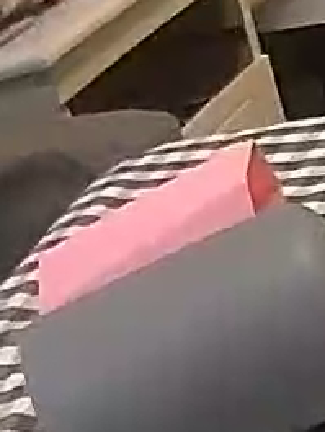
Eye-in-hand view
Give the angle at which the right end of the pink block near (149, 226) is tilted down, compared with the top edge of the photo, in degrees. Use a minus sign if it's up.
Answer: -27
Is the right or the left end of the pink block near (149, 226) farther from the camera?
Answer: the left end
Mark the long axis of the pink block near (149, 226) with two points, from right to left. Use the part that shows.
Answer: (273, 168) and (30, 291)
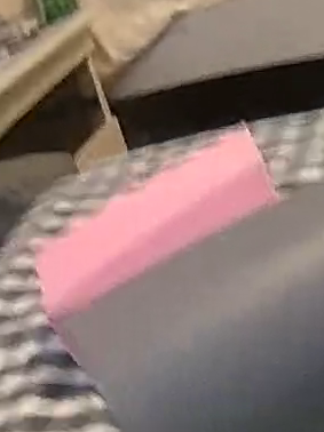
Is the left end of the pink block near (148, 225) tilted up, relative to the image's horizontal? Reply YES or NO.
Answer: NO
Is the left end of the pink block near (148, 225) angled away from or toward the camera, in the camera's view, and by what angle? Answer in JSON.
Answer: {"direction": "away", "degrees": 12}
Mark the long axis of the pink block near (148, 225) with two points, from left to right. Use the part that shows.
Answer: (36, 295) and (264, 161)
